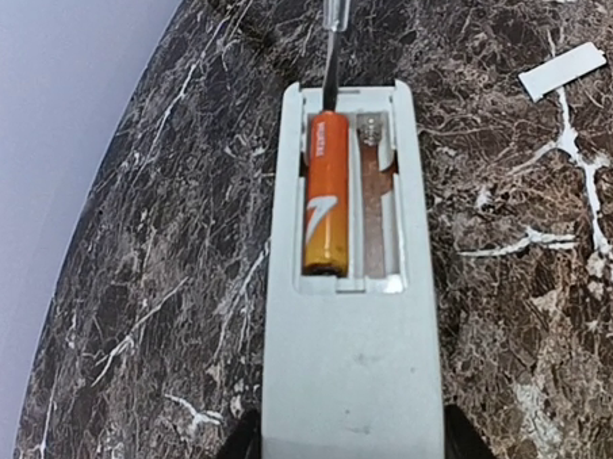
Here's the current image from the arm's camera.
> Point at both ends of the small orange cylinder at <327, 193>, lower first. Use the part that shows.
<323, 274> and <331, 111>
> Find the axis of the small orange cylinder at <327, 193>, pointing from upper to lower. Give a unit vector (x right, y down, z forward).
x=-0.06, y=0.89, z=-0.45
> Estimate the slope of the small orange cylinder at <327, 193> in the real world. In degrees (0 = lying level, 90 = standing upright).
1 deg
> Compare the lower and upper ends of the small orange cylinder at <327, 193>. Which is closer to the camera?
The lower end
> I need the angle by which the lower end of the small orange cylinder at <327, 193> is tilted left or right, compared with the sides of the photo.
Left by 3 deg
